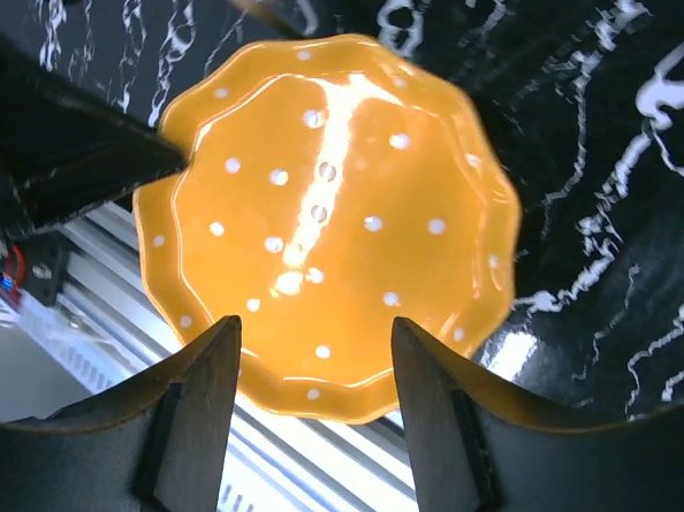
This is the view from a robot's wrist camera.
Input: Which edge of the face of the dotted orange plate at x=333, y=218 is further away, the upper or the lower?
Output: lower
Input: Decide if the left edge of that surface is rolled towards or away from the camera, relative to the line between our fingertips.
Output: away
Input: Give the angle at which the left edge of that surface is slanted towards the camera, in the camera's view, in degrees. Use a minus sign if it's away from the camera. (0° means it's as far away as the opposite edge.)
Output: -13
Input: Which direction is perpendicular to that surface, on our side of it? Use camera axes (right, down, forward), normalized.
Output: [-0.21, 0.23, -0.95]
